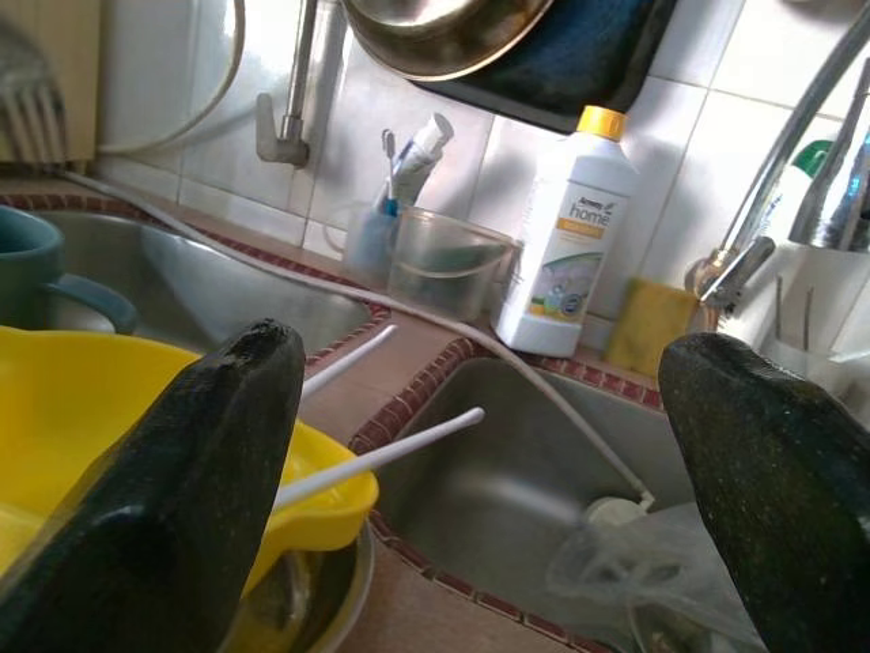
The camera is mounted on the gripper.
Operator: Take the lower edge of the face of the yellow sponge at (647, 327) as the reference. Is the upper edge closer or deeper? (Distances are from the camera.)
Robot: closer
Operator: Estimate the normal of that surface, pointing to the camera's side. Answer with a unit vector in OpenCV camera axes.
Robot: x=-0.29, y=0.16, z=-0.94
